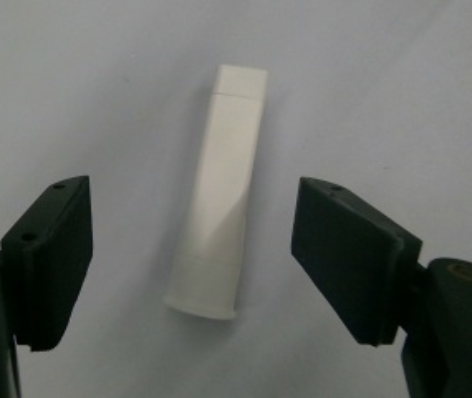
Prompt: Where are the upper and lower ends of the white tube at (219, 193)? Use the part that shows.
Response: (240, 67) and (199, 315)

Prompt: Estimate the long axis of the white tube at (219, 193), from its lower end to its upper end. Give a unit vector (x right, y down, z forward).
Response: [0.15, -0.98, 0.16]

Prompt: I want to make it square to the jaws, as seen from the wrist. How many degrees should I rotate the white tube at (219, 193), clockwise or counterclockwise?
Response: turn it counterclockwise by 11°

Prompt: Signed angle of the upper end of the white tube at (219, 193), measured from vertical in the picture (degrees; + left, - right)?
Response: -9

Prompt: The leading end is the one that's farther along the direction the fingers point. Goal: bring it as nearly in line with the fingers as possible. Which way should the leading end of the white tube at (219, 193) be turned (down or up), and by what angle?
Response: turn it down by 65°

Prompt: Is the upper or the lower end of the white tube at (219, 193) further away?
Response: the upper end

